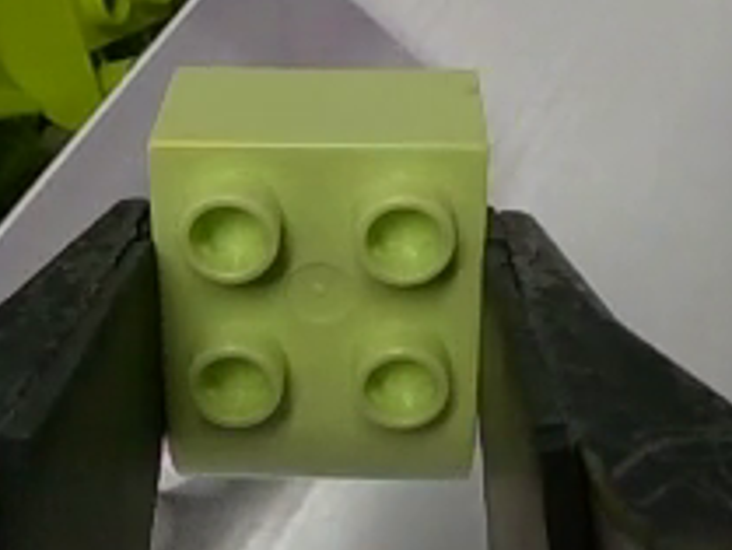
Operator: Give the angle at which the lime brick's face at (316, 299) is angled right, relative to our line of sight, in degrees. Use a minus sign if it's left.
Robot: -3
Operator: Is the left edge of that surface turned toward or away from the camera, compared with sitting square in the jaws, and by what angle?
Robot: 0°.
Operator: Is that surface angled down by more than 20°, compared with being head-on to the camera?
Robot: Yes.
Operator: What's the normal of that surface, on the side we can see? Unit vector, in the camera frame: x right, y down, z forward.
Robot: x=-0.01, y=0.46, z=-0.89
